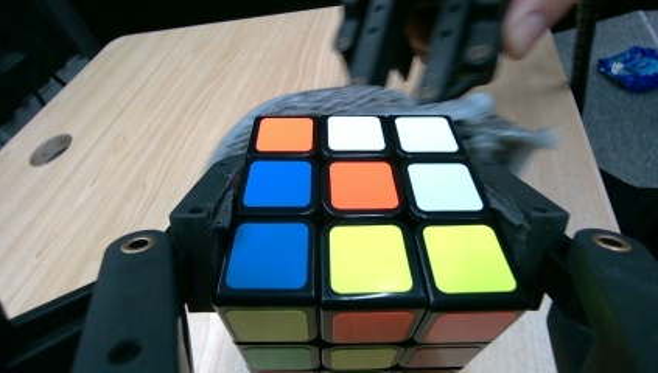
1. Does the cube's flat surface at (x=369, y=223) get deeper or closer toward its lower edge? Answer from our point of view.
Closer.
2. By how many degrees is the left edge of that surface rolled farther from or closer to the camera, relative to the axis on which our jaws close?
0 degrees.
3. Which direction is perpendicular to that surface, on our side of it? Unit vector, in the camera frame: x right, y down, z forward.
[0.01, -0.60, -0.80]
